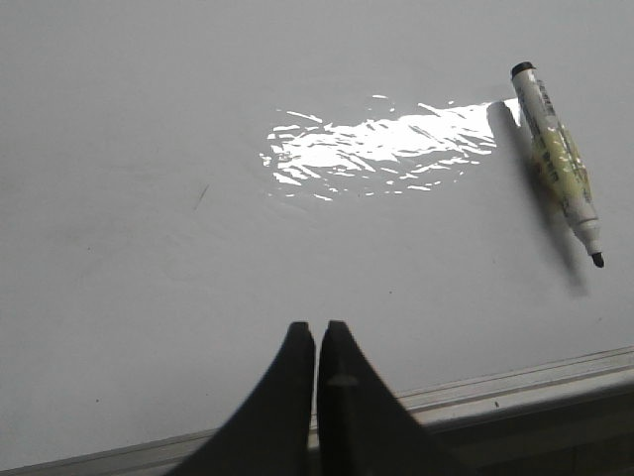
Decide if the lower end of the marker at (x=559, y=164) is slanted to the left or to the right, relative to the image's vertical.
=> right
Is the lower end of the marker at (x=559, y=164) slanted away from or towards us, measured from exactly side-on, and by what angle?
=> towards by 18°
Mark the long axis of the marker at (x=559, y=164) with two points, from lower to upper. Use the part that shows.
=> (x=603, y=267) and (x=518, y=64)
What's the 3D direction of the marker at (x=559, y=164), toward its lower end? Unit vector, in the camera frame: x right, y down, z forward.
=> x=0.20, y=0.93, z=-0.29
